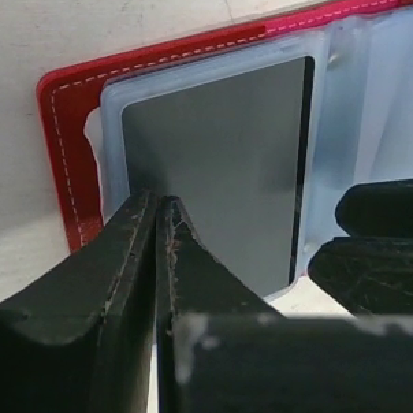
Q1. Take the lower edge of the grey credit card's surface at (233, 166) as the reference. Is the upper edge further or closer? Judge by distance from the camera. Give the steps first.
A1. Normal (right, down, forward): x=0.47, y=0.54, z=-0.69
Result: Closer

